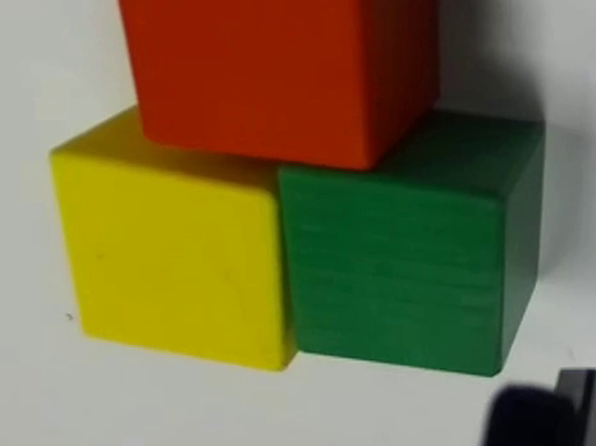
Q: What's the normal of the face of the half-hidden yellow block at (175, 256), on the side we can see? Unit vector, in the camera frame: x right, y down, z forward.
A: [-0.40, 0.43, -0.81]
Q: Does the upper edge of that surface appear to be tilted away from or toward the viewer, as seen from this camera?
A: toward
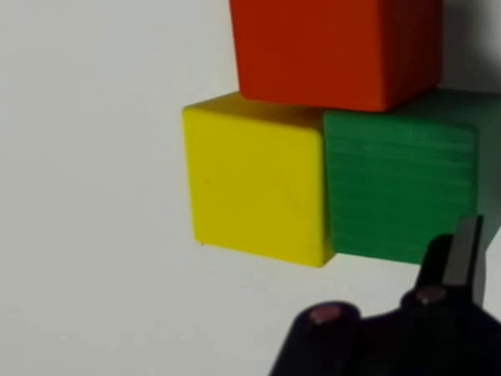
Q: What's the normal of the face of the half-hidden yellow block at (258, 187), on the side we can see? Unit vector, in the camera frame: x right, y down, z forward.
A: [-0.58, 0.35, -0.74]
